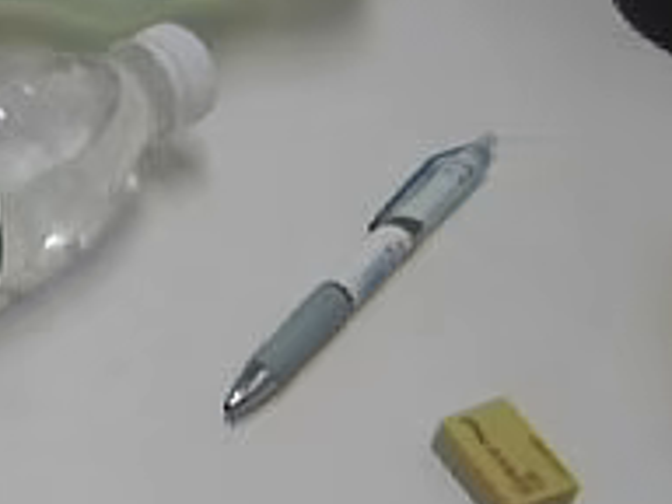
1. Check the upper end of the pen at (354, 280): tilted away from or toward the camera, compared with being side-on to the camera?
Away.
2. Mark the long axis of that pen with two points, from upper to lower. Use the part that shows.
(489, 133) and (226, 419)
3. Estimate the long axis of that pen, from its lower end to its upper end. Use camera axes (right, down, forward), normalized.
(0.49, -0.53, 0.70)
